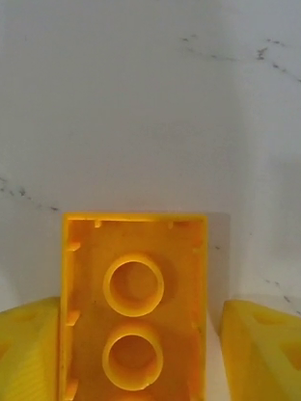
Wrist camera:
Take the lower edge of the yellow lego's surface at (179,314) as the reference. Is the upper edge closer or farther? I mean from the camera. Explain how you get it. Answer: Normal (right, down, forward): [0.02, 0.07, -1.00]
Result: Closer.
